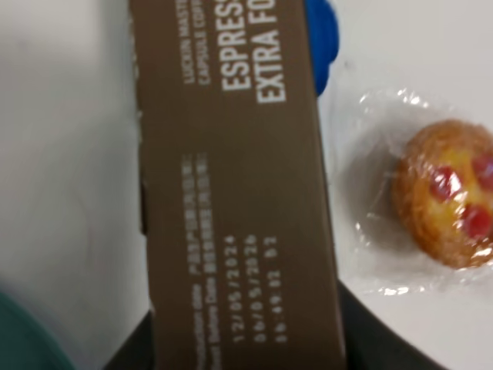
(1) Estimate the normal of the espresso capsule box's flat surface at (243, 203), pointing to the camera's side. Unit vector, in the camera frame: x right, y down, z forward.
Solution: (0.00, -0.07, -1.00)
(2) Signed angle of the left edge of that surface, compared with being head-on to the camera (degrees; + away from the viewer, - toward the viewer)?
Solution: 1
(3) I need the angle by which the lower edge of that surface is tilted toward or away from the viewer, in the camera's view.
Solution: toward the viewer by 2°
